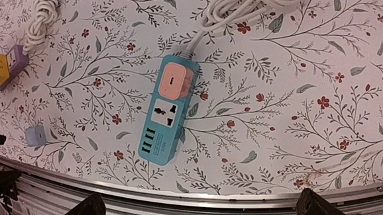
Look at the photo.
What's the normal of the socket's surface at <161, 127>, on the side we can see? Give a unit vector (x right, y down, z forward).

x=-0.21, y=0.10, z=-0.97

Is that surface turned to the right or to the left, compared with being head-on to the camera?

to the left

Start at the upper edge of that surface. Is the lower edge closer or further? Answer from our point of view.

further

